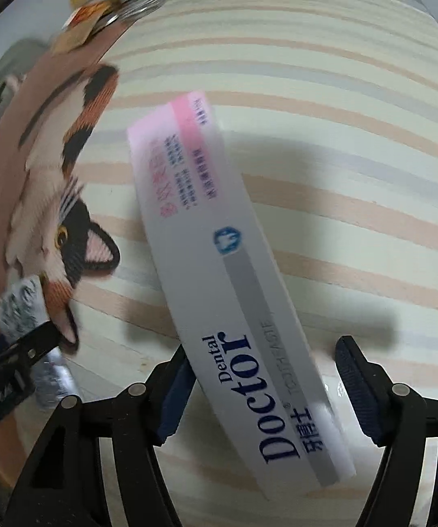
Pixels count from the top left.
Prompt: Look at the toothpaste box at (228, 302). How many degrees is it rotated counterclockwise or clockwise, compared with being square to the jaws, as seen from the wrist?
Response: Counterclockwise by 21°

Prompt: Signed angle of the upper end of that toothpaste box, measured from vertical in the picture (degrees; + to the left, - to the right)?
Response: 20

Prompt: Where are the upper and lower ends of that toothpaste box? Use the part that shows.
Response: (166, 99) and (312, 495)

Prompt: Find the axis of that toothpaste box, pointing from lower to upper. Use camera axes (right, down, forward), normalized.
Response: (-0.33, -0.94, 0.14)

